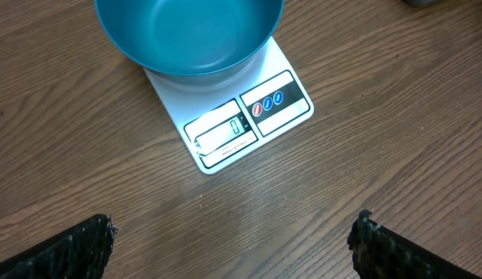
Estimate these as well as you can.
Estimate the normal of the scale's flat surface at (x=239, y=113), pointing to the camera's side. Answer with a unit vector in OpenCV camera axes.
(0.11, -0.08, -0.99)
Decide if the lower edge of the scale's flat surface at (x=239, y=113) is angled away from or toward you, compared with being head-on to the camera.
toward
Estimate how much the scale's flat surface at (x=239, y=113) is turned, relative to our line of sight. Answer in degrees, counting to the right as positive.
6
